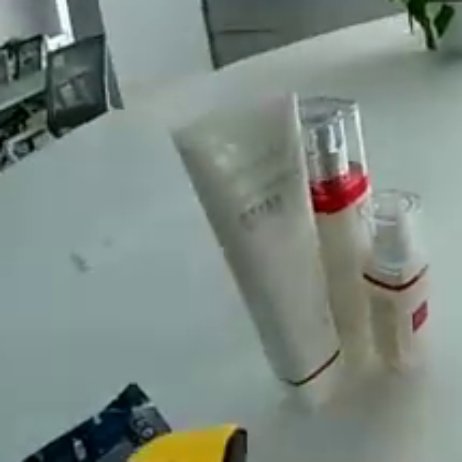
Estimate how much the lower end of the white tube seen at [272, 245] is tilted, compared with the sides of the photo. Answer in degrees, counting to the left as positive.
-15

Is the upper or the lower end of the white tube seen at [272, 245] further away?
the lower end

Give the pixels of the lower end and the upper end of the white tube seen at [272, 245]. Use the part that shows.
[312, 380] and [238, 108]

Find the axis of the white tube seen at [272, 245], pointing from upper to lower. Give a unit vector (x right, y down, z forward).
[0.27, 0.85, 0.45]

